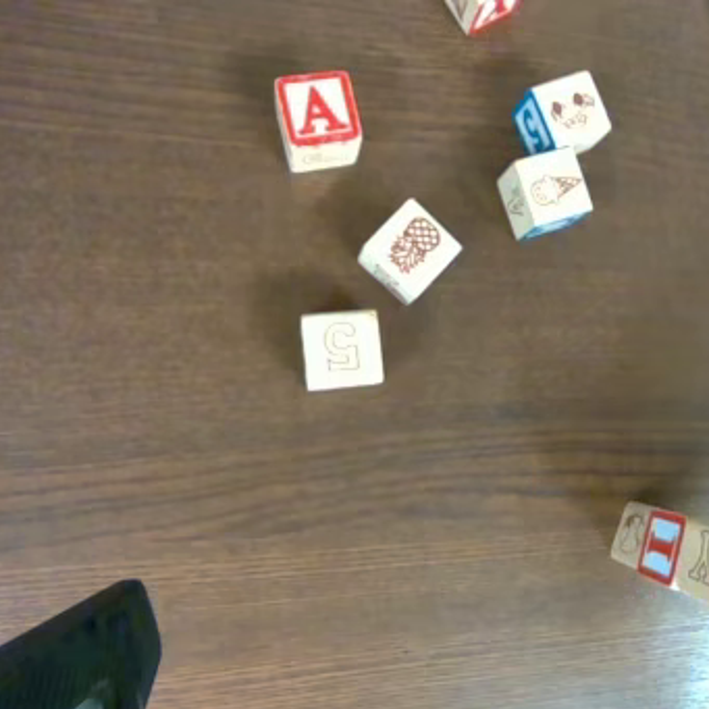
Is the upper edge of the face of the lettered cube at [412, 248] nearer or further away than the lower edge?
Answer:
further away
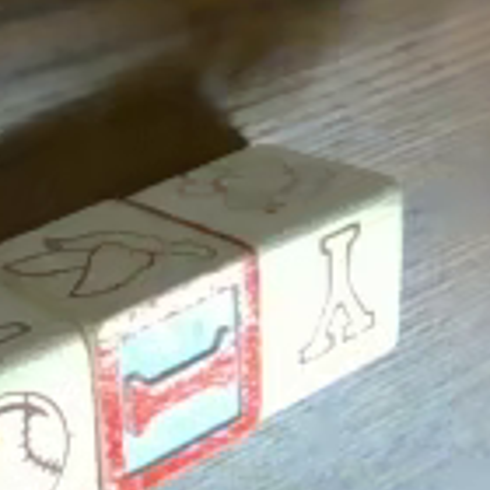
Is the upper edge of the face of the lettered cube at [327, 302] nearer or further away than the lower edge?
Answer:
nearer
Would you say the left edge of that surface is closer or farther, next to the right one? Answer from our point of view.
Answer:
closer
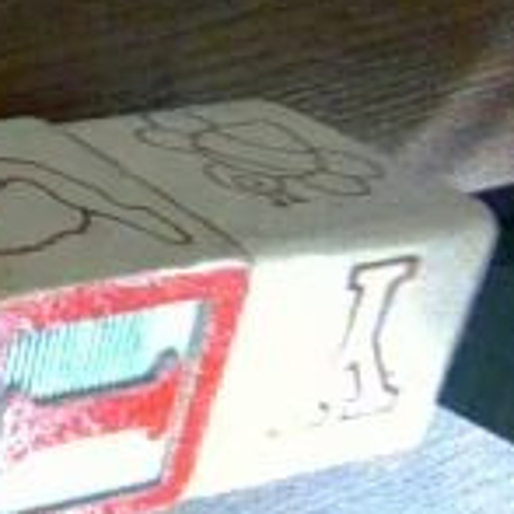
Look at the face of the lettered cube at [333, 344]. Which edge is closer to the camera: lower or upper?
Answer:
upper
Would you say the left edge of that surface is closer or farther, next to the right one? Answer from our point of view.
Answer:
closer
